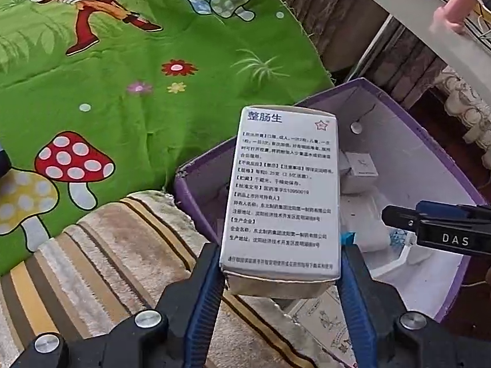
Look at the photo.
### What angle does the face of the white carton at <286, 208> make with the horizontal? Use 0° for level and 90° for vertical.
17°

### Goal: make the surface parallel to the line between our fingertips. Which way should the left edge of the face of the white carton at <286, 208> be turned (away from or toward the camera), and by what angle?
turn it away from the camera by 7°

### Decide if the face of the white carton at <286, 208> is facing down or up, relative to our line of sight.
up

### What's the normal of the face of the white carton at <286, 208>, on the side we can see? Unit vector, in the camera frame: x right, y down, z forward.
x=0.05, y=-0.41, z=-0.91

